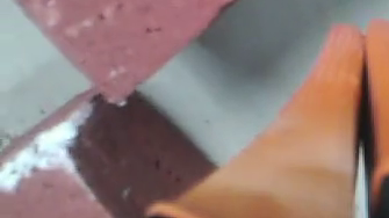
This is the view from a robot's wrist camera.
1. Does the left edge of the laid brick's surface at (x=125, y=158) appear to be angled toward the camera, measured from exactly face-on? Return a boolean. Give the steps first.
Normal (right, down, forward): x=0.74, y=-0.55, z=-0.39
Result: True
